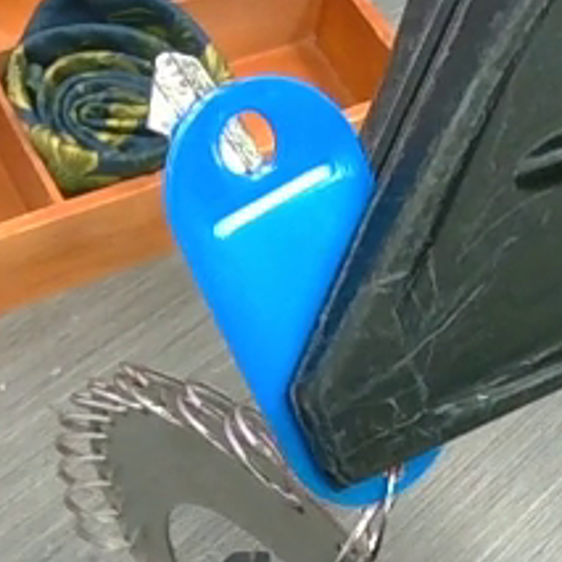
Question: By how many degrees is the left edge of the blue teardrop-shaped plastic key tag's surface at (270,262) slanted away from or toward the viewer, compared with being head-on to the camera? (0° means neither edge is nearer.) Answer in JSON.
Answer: {"direction": "toward", "degrees": 20}

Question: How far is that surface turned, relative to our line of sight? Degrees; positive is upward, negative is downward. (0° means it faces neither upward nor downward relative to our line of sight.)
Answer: -7

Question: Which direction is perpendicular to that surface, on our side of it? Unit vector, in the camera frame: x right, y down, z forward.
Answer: [0.34, 0.13, -0.93]

